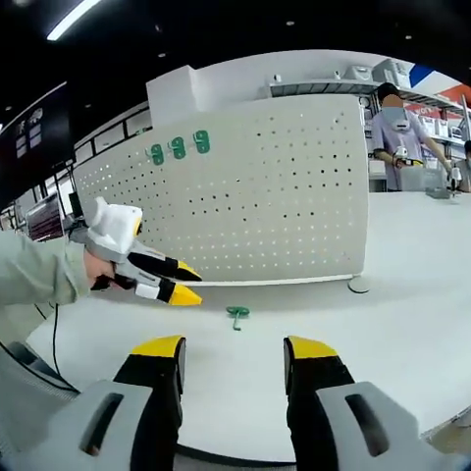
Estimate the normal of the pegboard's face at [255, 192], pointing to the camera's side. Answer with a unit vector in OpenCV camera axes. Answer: [-0.21, 0.39, -0.90]
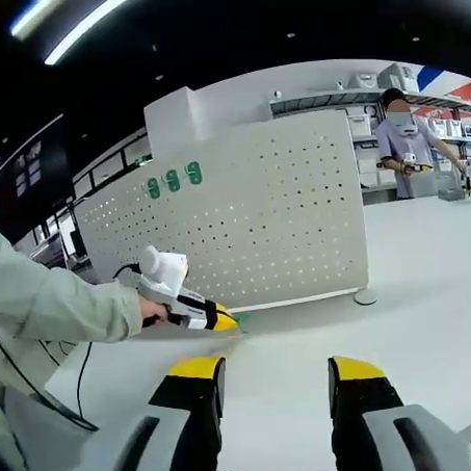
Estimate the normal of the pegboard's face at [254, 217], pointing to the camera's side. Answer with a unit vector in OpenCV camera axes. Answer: [-0.22, 0.30, -0.93]
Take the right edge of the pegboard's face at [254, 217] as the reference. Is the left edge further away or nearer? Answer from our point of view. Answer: further away
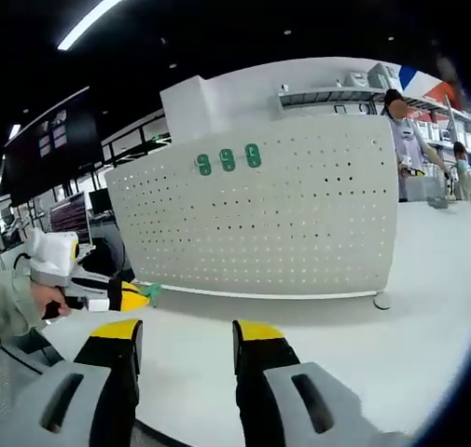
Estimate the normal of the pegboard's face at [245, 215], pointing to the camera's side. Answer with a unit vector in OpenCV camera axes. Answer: [-0.26, 0.31, -0.91]
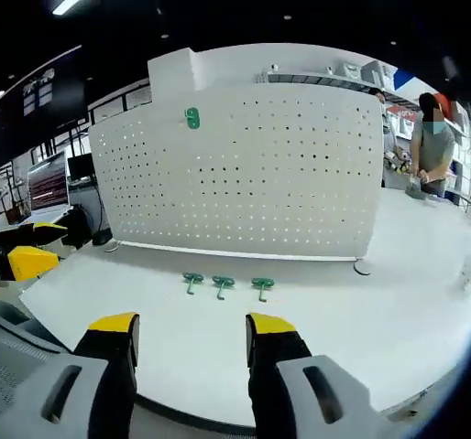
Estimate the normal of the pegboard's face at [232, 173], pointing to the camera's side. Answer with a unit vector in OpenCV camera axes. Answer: [-0.17, 0.41, -0.90]
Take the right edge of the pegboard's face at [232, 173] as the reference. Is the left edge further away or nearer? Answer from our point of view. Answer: further away
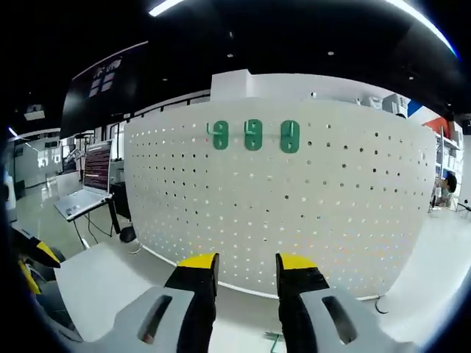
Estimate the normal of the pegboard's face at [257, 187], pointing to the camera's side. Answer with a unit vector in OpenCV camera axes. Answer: [-0.37, 0.17, -0.91]
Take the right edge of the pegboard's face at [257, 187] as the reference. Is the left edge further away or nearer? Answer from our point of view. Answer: further away
